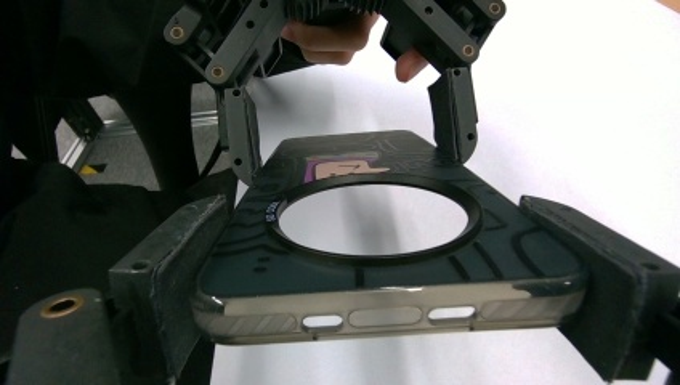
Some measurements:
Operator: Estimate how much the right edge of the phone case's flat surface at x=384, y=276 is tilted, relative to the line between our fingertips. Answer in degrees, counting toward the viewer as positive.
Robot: 2
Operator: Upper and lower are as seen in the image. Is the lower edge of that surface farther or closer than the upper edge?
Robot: Closer.
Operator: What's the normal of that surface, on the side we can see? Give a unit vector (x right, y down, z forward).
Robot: x=-0.03, y=-0.91, z=-0.41
